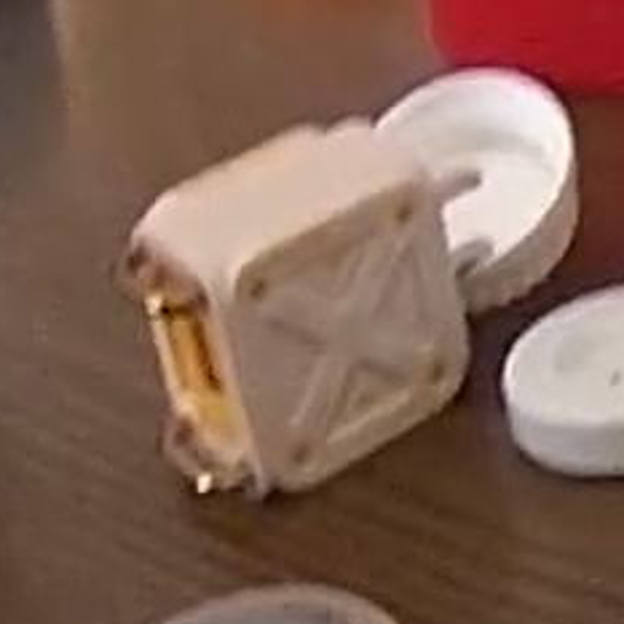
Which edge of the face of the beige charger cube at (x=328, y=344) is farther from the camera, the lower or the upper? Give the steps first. Normal (right, down, forward): x=0.49, y=0.29, z=-0.82
Result: The lower edge.
